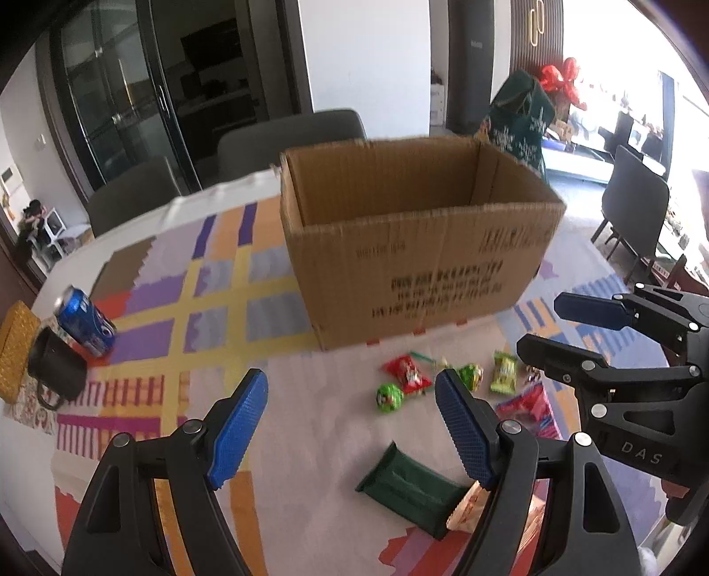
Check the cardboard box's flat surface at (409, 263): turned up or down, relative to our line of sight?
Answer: down
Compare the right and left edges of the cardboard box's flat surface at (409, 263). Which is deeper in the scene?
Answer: the right edge
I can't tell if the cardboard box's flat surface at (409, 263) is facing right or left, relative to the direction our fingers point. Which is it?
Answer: right
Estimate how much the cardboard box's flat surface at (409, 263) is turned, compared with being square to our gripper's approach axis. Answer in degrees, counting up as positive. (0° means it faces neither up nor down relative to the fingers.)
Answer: -37
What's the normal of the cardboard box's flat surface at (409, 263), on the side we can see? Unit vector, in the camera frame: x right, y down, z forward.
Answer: (0.19, 0.76, -0.63)
